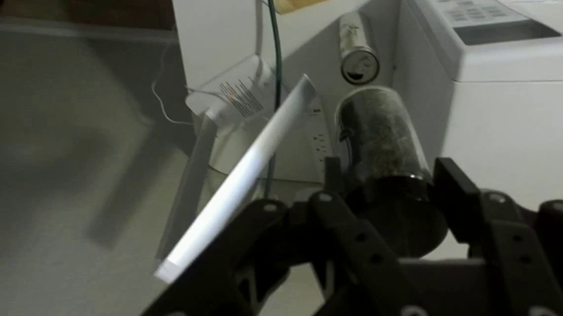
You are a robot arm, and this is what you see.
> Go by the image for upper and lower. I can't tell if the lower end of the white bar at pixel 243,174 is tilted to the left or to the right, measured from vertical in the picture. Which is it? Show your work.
Ends: lower 166,283; upper 310,78
Result: Left.
